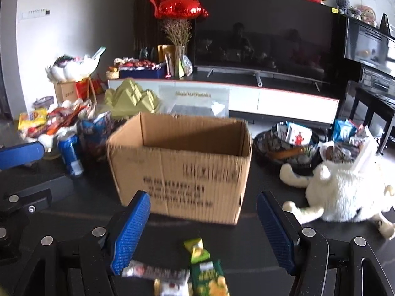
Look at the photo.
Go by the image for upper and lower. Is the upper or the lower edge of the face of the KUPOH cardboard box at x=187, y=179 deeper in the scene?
The lower edge
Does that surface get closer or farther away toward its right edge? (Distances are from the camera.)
Closer
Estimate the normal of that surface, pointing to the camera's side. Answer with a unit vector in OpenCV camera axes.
(-0.18, 0.52, -0.83)
